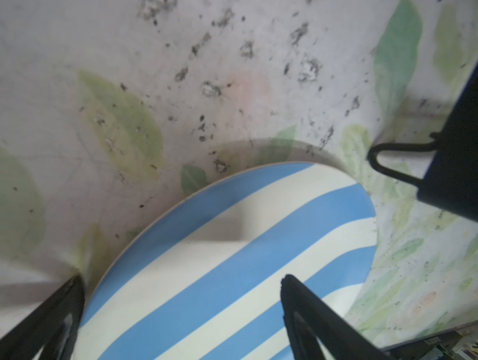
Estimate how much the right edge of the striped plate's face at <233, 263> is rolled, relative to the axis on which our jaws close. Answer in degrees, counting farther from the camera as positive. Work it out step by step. Normal (right, down, forward): (0.50, 0.41, -0.76)
Line between the fingertips: (0.96, -0.01, 0.27)
Result: 16
